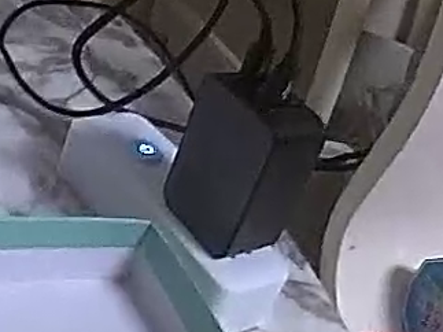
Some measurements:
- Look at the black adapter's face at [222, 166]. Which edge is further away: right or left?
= The left edge
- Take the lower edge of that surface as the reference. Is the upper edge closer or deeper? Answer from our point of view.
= Closer
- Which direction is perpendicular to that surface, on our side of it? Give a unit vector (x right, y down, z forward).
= (-0.64, 0.16, -0.75)
